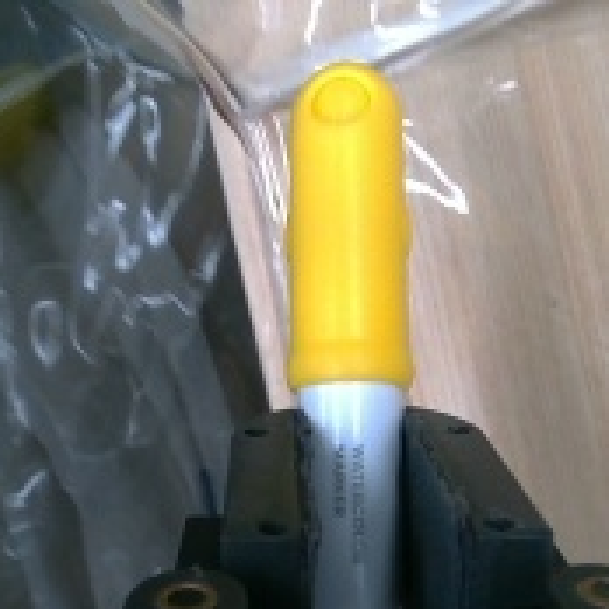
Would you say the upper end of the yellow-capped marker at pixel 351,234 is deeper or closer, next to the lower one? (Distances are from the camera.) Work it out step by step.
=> Ends: upper 349,63; lower 354,389
Axis, lower to upper (right, down, forward): (-0.01, -0.97, 0.23)
Result: Deeper
